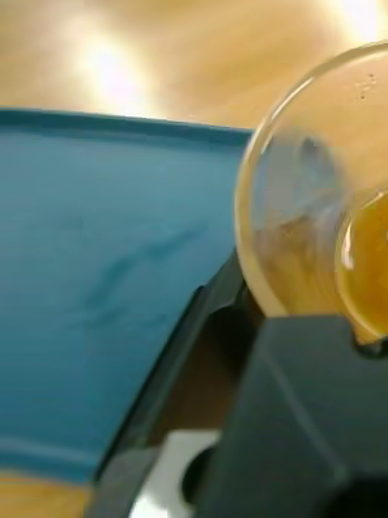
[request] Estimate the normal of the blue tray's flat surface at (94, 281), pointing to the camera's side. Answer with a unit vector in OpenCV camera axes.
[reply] x=-0.45, y=-0.24, z=-0.86
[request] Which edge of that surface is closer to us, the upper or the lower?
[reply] Lower.
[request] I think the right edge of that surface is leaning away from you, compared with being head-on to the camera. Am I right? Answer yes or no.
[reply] No.
